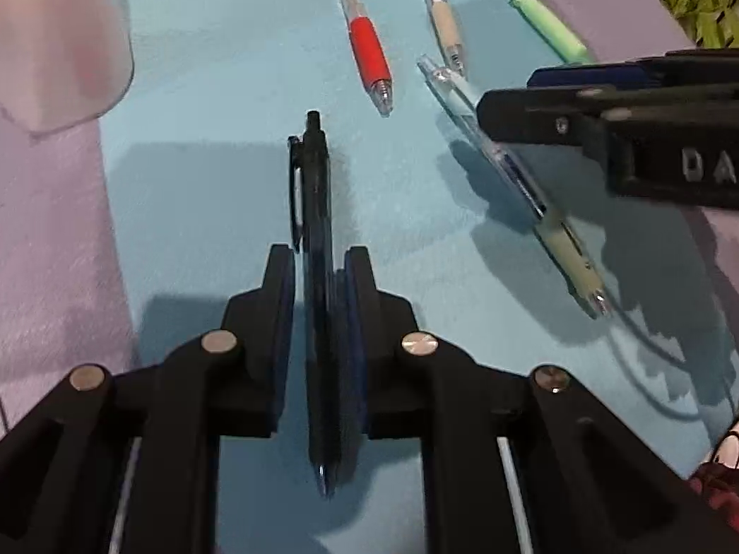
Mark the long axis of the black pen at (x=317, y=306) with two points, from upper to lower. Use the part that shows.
(x=305, y=111) and (x=331, y=496)
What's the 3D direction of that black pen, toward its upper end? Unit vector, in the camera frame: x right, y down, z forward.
(-0.11, -0.97, 0.23)
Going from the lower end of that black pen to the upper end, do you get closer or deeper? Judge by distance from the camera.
deeper
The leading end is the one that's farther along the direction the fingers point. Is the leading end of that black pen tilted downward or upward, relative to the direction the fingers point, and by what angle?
up by 44 deg
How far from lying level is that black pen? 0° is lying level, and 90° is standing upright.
2 deg
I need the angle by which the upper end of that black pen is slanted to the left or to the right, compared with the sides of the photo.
left by 4 deg
